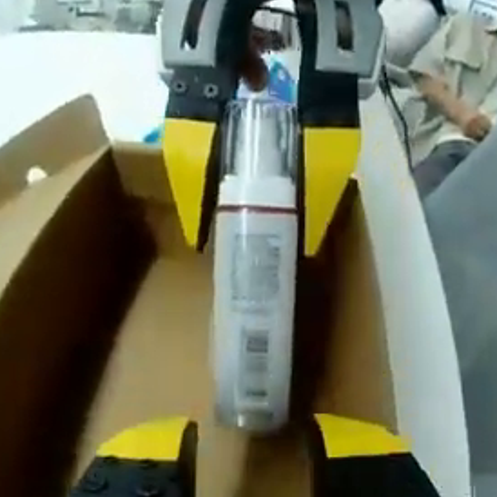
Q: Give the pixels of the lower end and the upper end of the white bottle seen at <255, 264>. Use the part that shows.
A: <248, 432> and <262, 97>
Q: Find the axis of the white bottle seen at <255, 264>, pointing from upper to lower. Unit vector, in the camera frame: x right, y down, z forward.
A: (-0.04, 1.00, -0.06)
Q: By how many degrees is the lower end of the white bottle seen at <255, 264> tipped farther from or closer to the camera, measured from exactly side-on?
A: closer by 1°
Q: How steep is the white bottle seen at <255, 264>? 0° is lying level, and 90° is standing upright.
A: 43°
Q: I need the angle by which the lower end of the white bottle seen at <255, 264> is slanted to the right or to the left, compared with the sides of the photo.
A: left by 2°
